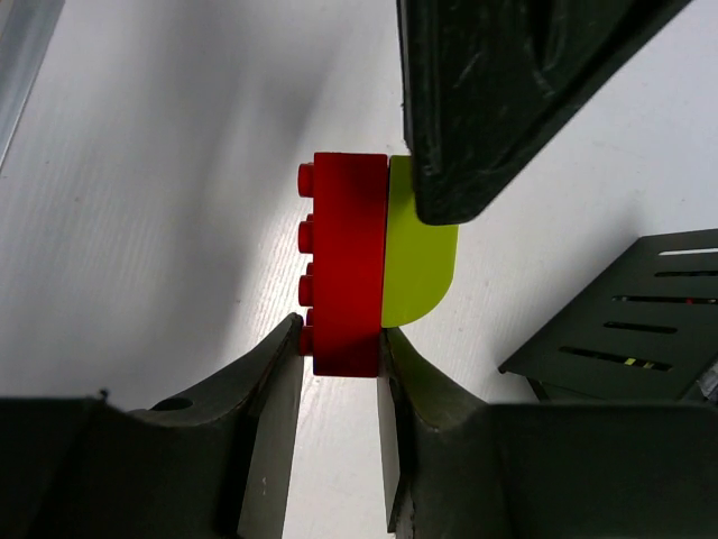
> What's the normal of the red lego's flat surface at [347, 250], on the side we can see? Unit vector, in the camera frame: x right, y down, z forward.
[-0.04, 0.20, -0.98]
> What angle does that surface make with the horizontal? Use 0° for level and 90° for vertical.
26 degrees
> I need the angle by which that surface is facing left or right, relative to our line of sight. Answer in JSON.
{"direction": "left", "degrees": 4}
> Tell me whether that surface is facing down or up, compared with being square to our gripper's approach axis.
up
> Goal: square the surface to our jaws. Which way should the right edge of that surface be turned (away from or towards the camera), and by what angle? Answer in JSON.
{"turn": "away", "degrees": 2}
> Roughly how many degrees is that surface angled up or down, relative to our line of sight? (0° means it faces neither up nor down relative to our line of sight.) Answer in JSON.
{"direction": "down", "degrees": 9}
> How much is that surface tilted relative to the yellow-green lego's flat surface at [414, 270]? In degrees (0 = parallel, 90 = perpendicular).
2 degrees
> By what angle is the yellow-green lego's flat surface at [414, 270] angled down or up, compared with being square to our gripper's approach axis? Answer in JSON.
{"direction": "up", "degrees": 36}
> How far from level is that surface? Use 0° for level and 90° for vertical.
27 degrees
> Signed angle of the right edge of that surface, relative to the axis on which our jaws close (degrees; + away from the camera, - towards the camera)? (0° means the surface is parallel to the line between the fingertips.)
-2
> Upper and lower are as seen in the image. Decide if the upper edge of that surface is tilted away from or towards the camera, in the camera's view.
towards
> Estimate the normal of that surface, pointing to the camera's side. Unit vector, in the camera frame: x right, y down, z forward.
[-0.04, 0.24, -0.97]
